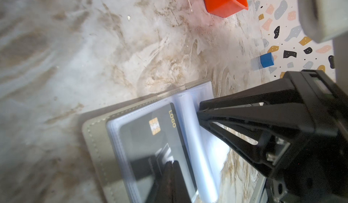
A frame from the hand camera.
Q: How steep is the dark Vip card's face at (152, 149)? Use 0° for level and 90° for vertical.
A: 2°.
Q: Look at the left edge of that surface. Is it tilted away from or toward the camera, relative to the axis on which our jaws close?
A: Toward.
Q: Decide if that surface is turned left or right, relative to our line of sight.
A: Right.
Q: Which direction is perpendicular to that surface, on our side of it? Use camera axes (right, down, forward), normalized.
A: x=0.69, y=-0.13, z=-0.71
